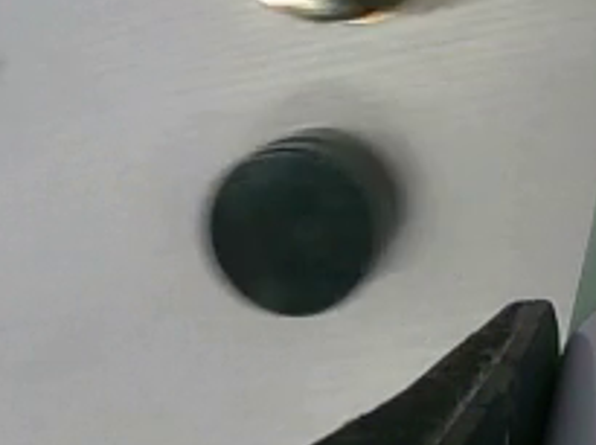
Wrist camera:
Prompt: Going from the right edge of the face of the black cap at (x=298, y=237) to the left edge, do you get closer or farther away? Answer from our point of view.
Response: Farther away

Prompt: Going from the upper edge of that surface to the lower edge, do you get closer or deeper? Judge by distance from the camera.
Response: Deeper

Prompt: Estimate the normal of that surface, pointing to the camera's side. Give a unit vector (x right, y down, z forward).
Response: [-0.20, 0.21, -0.96]

